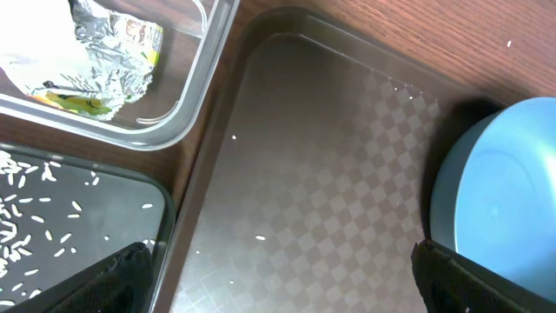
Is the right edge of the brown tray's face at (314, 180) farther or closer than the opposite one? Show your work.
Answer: Normal (right, down, forward): [0.27, -0.02, -0.96]
Result: farther
